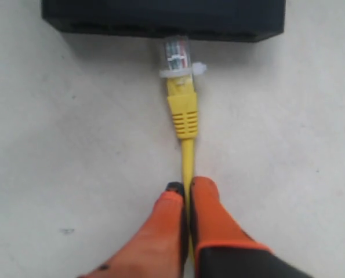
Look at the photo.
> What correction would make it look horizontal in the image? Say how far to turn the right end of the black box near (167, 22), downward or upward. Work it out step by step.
Ends: right (284, 23); left (43, 20)
Result: Turn it 1° up
